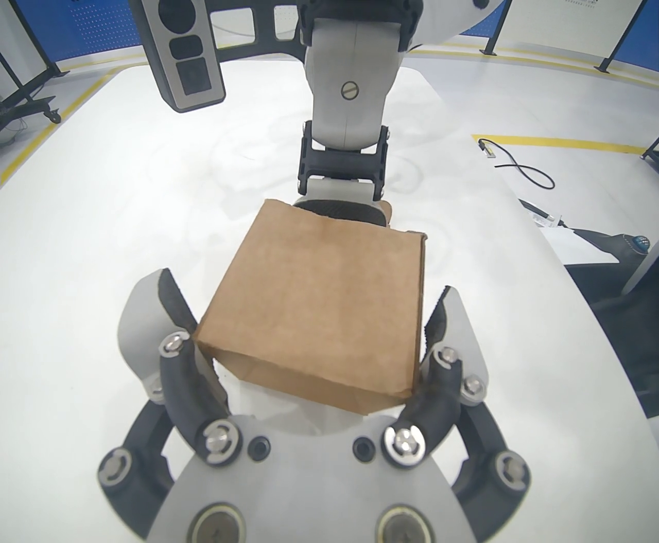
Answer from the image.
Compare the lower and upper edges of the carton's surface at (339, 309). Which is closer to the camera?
The lower edge

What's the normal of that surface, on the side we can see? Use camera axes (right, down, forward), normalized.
[0.11, -0.52, -0.85]

